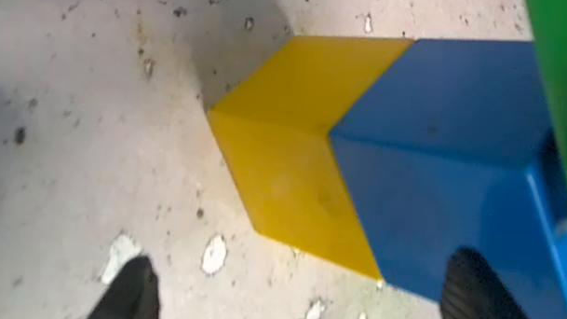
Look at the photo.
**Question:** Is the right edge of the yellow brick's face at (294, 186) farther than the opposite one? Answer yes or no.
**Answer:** no

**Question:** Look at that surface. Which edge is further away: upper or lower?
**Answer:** lower

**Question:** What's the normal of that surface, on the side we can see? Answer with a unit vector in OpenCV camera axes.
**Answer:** (-0.66, 0.56, -0.50)

